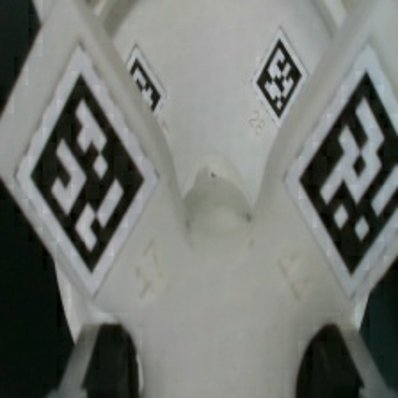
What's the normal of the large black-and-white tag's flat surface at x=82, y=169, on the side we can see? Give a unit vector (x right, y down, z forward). (-0.05, 0.23, -0.97)
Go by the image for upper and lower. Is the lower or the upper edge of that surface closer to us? Upper
